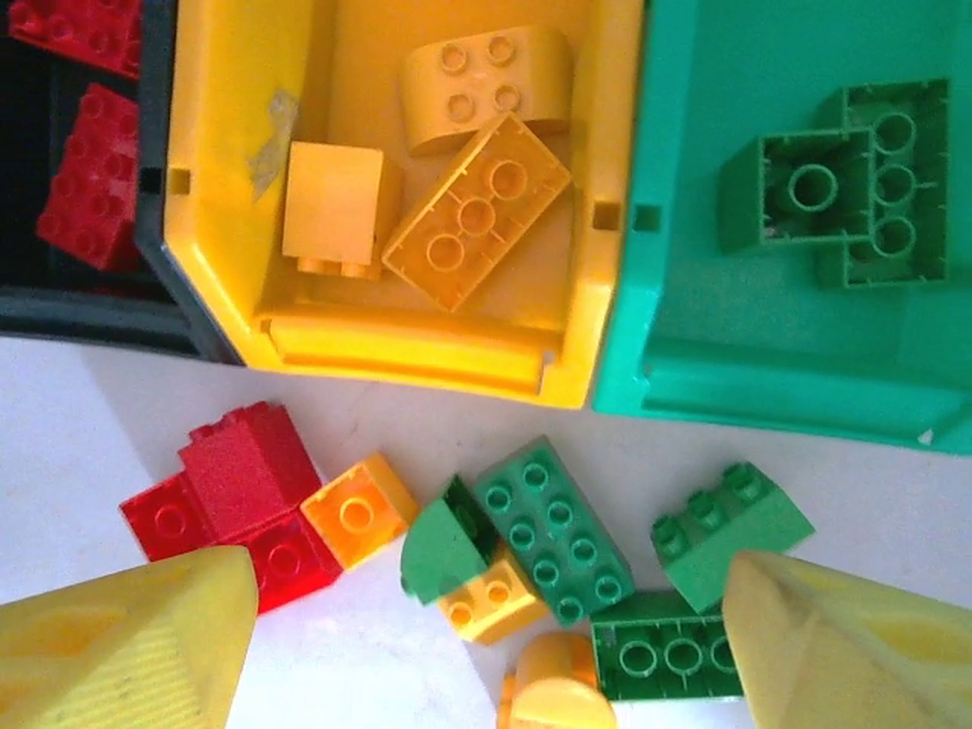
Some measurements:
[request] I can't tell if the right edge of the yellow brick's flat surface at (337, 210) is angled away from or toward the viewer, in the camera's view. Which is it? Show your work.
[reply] Normal (right, down, forward): x=-0.11, y=0.09, z=-0.99
Result: Toward the viewer
